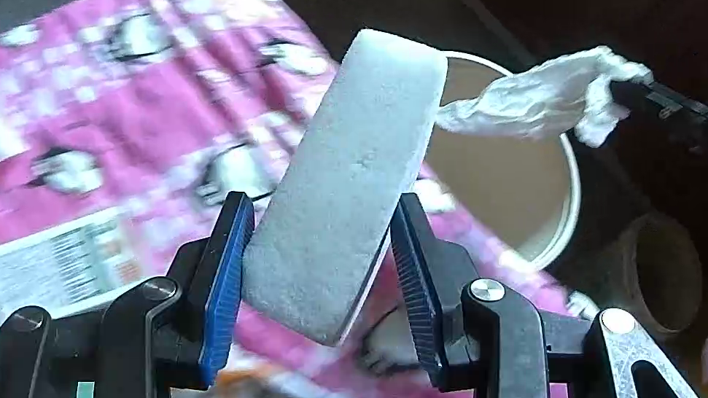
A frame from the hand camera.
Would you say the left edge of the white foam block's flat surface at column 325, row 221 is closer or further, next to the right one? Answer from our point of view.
Further
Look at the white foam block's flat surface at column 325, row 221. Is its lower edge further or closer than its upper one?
Closer
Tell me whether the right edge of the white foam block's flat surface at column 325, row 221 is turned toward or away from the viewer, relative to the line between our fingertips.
Toward the viewer
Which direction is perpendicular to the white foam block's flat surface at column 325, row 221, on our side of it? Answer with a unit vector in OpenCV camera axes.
x=-0.15, y=-0.44, z=-0.88
